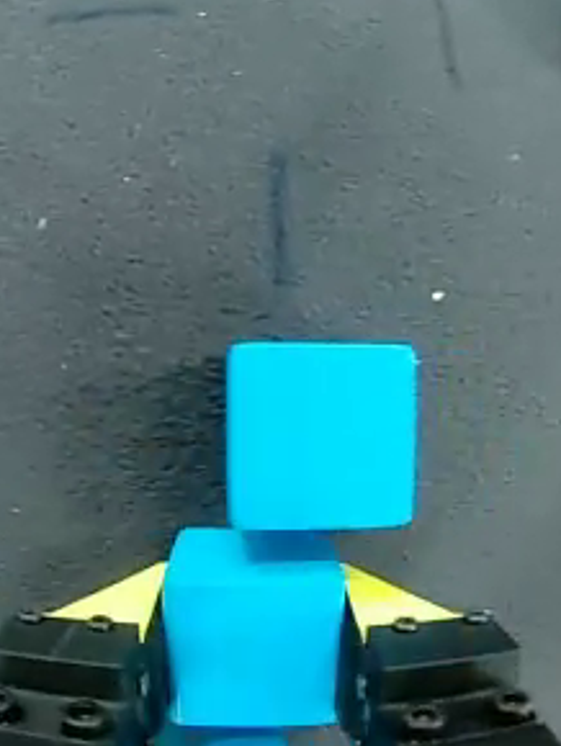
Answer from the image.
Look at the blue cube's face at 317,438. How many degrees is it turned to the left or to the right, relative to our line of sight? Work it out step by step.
Normal (right, down, forward): (0.11, -0.04, -0.99)
Result: To the right by 10 degrees
